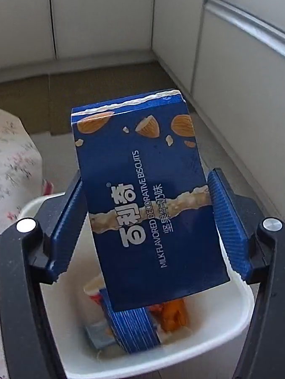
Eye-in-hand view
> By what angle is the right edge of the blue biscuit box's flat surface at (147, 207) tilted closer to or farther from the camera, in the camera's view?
farther by 2 deg
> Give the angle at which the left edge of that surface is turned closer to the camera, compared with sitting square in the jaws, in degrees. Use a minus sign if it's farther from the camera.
3
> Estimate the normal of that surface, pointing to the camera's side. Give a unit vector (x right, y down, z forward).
x=0.02, y=-0.02, z=-1.00
